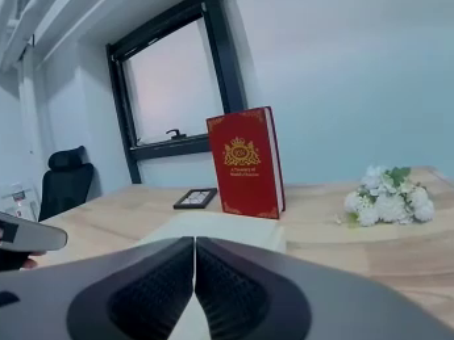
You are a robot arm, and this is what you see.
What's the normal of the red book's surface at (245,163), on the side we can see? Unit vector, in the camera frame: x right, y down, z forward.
x=-0.57, y=0.28, z=-0.78

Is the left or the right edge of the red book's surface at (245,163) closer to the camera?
the right edge

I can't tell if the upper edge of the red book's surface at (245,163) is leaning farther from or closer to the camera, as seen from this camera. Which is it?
closer to the camera

